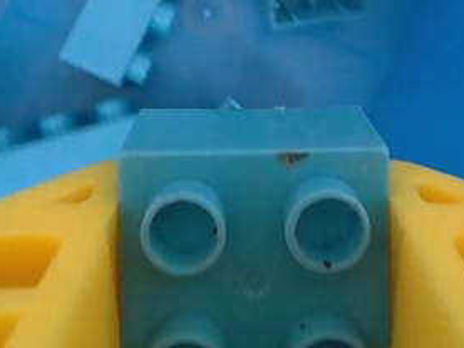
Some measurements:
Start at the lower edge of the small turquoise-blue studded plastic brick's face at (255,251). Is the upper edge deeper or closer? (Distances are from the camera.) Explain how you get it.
Normal (right, down, forward): [-0.01, 0.35, -0.94]
Result: Closer.
